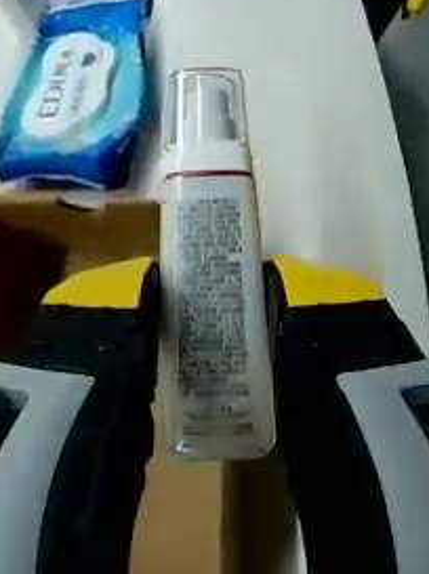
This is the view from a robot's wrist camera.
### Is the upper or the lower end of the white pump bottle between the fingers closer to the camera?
The lower end.

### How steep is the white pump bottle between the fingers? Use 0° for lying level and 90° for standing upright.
2°.

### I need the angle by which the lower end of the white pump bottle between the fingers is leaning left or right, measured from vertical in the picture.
Right by 3°.

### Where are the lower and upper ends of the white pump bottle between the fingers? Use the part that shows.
224,461 and 204,69

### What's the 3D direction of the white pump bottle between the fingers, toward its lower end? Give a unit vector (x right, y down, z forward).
(0.05, 0.98, -0.18)

